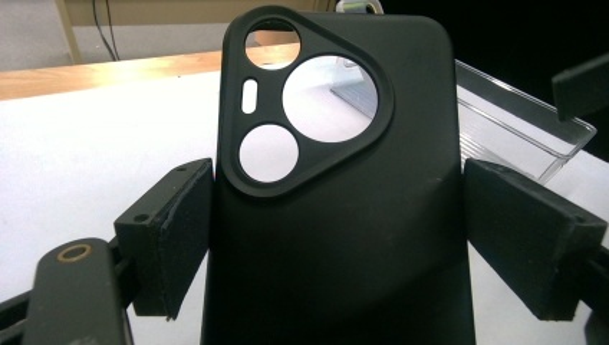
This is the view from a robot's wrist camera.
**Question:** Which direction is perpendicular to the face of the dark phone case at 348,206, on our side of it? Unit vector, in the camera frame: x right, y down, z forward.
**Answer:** [-0.07, -0.16, -0.98]

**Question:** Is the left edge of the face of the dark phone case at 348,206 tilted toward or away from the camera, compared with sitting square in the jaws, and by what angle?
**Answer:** away from the camera by 4°

